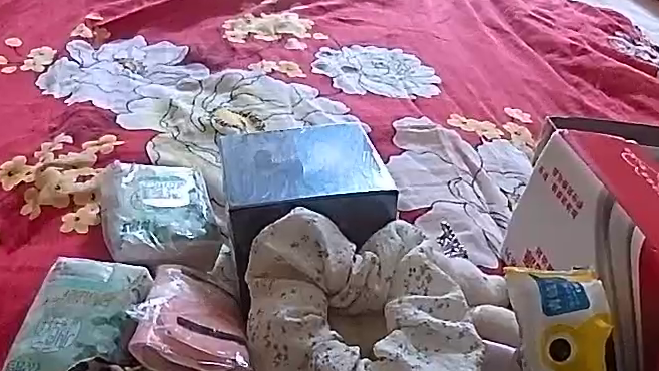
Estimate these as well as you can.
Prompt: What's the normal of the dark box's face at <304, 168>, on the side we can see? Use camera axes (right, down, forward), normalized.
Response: [-0.01, -0.85, -0.52]

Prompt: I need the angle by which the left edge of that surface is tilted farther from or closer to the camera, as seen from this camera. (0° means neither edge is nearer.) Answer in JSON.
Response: {"direction": "farther", "degrees": 4}

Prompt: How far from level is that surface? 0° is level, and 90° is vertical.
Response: 9 deg

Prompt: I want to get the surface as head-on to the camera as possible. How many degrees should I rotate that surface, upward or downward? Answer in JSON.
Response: {"turn": "down", "degrees": 60}

